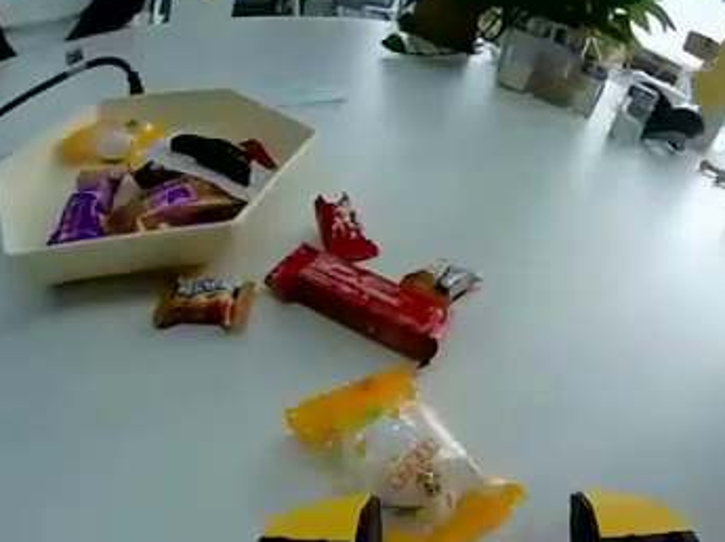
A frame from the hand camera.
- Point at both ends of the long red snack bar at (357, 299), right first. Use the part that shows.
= (441, 337) and (274, 260)
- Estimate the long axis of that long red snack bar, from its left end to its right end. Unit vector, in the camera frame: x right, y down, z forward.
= [0.86, 0.38, -0.33]
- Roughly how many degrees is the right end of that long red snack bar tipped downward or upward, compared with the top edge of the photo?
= 25 degrees downward
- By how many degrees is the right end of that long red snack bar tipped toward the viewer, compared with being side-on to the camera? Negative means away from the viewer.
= 19
